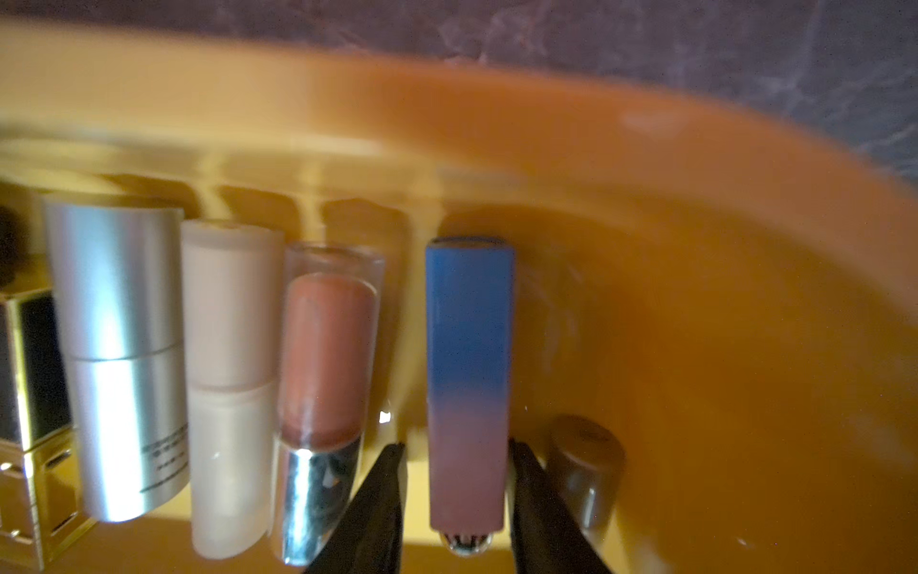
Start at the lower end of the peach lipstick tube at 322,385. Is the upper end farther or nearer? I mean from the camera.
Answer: Nearer.
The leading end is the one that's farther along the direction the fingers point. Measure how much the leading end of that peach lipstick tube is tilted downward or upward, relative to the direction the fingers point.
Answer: Up by 74 degrees.
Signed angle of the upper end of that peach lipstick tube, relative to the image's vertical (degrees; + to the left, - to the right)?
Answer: -6
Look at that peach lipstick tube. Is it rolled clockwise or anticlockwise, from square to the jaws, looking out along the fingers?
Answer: Clockwise.
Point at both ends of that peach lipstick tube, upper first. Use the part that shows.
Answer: 338,244 and 302,566
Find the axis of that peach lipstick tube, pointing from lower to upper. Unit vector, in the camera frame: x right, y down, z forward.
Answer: [0.18, -0.96, -0.19]
